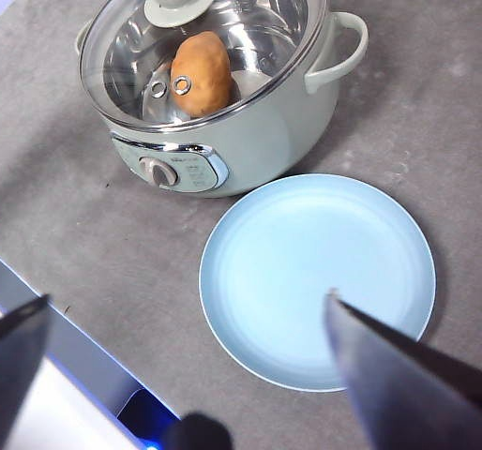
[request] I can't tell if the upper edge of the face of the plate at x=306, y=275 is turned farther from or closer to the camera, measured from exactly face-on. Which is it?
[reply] farther
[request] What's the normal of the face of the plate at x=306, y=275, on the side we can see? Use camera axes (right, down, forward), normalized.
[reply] x=-0.22, y=-0.41, z=-0.88
